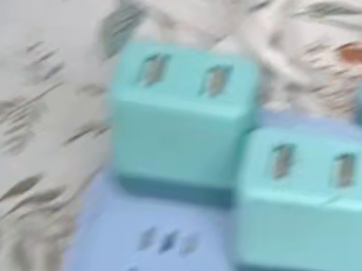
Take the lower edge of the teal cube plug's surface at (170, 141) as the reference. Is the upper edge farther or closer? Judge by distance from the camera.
Closer

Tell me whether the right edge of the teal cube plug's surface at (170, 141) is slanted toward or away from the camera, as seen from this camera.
Toward

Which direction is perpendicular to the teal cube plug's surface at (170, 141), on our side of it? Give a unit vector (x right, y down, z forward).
x=-0.26, y=0.70, z=-0.67

